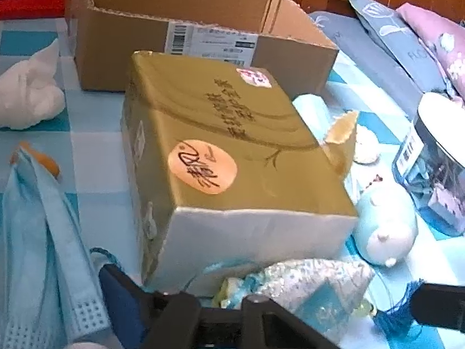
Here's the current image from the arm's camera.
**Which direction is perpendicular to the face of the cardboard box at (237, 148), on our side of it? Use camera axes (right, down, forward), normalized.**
x=0.32, y=-0.73, z=-0.61

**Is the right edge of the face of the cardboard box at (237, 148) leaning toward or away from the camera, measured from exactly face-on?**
away

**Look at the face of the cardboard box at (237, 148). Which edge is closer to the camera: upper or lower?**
lower

